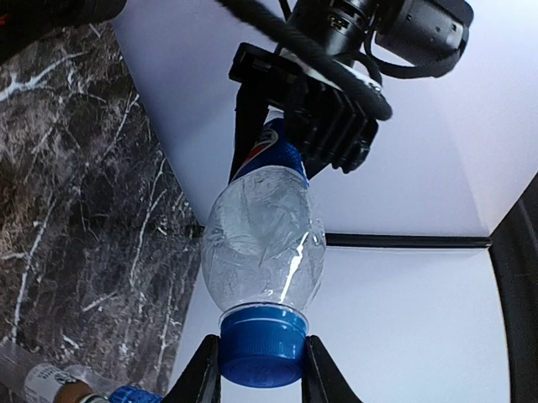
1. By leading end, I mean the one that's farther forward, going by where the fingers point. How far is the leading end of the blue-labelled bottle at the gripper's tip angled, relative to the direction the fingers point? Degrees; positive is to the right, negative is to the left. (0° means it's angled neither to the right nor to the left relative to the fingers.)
4
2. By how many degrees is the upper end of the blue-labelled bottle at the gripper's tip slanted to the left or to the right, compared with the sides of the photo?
right by 4 degrees
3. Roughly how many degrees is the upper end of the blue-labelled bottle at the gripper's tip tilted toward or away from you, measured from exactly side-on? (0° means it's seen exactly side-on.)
away by 45 degrees
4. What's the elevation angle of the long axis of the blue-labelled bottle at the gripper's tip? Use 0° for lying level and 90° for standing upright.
5 degrees
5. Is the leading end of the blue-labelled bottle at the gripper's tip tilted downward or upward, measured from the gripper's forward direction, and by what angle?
up by 20 degrees
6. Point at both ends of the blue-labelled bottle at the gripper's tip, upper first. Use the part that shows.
(275, 111) and (254, 387)
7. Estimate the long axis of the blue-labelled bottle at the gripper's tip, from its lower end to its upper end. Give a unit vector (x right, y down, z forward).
x=0.05, y=-0.71, z=0.70
